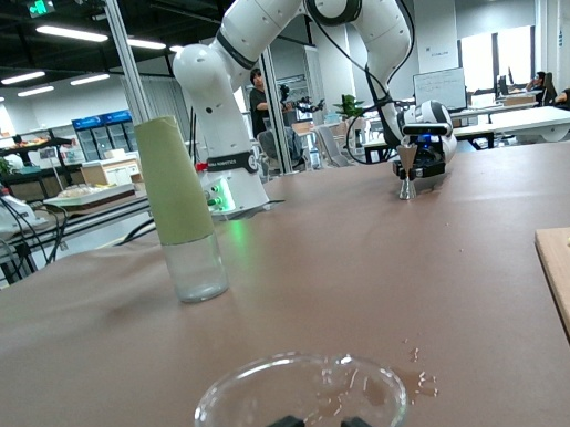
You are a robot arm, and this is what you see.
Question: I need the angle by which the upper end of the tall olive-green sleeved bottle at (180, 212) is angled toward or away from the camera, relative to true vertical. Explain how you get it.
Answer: Ends: upper (151, 118); lower (207, 299)
Axis, lower to upper (right, down, forward): (-0.22, -0.96, -0.15)
Up: (-0.19, -0.96, -0.20)
Result: 3 deg away.

